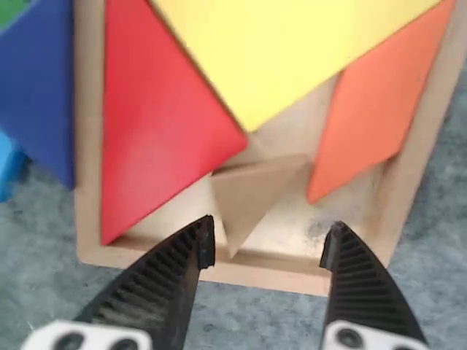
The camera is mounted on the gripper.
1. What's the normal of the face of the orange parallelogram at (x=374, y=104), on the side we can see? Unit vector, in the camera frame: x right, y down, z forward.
[-0.10, 0.34, -0.94]
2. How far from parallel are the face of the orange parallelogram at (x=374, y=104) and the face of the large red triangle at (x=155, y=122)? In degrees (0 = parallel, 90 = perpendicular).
1 degree.
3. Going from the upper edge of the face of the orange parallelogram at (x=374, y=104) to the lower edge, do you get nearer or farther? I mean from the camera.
Farther.
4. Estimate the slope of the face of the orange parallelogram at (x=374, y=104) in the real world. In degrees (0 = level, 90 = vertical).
2 degrees.
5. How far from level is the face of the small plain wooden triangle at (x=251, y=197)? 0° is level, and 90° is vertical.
2 degrees.
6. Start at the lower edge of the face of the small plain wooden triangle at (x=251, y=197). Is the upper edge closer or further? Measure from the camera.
Closer.
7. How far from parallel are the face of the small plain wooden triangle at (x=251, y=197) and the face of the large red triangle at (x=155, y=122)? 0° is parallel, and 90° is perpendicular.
3 degrees.
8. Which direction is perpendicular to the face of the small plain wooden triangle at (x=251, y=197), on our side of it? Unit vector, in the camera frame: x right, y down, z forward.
[-0.04, 0.34, -0.94]
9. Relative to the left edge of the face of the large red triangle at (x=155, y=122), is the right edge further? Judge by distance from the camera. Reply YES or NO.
NO
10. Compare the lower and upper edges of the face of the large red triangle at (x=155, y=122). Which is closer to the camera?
The upper edge.
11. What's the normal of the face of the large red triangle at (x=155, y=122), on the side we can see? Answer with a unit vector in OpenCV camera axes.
[-0.09, 0.35, -0.93]
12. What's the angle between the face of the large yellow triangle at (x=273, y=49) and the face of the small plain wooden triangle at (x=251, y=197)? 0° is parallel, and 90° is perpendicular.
4 degrees.
